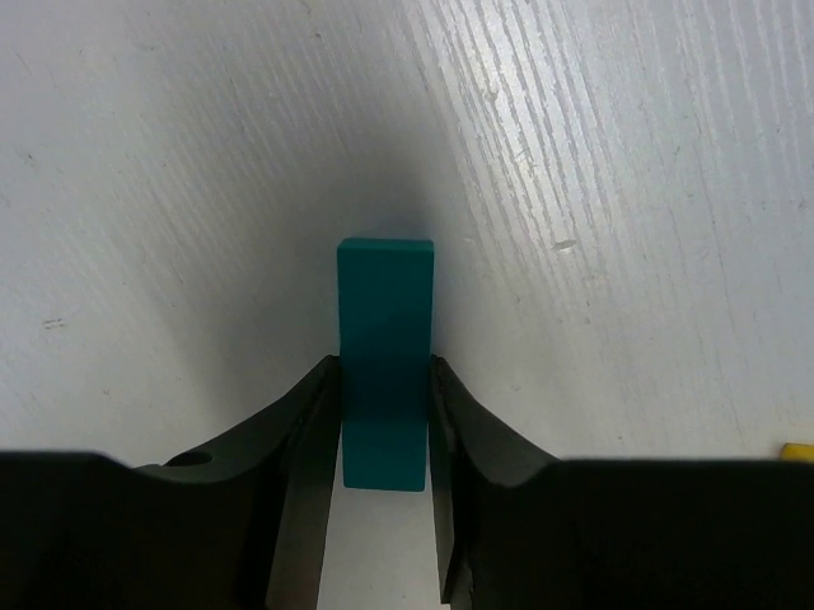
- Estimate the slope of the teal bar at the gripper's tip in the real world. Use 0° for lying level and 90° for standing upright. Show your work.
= Ends: upper [391, 240]; lower [381, 489]
Axis, lower to upper (right, down, forward): [0.05, -0.95, -0.31]
Up: [-0.03, 0.33, -0.94]
Result: 1 degree.
